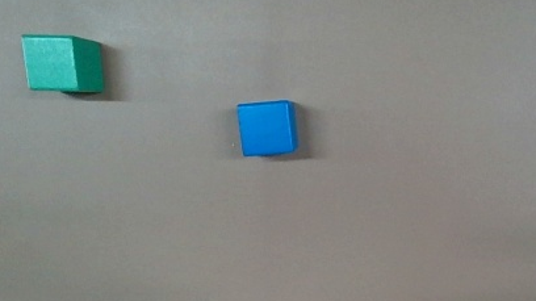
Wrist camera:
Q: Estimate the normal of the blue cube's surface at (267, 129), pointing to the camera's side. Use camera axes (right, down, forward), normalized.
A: x=-0.18, y=0.13, z=-0.97
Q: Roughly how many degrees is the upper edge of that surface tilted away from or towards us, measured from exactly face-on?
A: 5 degrees towards us
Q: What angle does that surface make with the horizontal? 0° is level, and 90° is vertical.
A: 3 degrees
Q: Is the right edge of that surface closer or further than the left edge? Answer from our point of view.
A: closer
